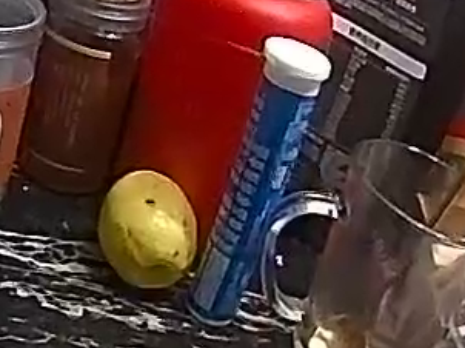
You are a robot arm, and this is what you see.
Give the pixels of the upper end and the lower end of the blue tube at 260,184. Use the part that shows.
306,43 and 206,322
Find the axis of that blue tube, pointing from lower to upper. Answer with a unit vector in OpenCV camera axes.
x=0.33, y=-0.85, z=-0.41
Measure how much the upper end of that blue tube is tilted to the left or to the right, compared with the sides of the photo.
right by 20°
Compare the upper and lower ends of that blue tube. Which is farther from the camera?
lower
